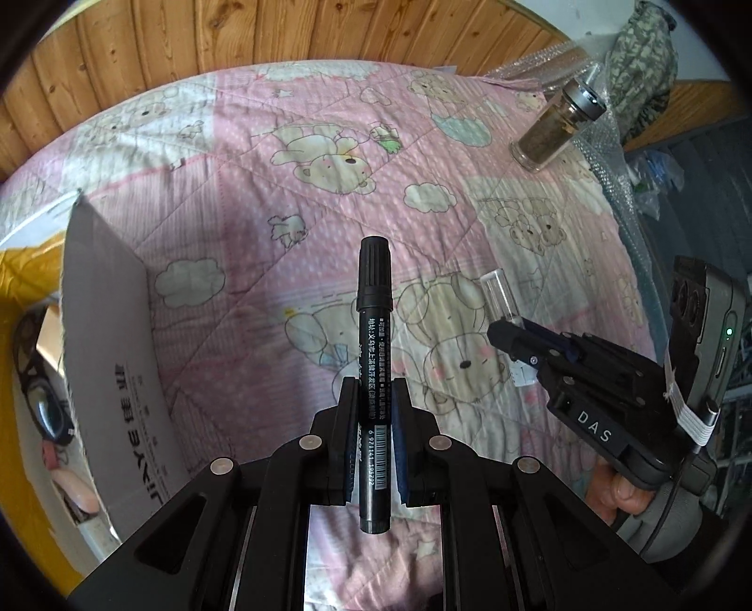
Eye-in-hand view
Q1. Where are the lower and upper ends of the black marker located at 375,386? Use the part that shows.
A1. 374,533 and 375,236

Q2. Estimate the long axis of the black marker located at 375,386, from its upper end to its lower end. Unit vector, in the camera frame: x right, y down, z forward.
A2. [0.00, 0.97, -0.24]

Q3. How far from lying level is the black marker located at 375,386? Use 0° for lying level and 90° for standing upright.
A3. 3 deg

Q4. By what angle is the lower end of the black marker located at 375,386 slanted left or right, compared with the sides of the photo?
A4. 0 deg

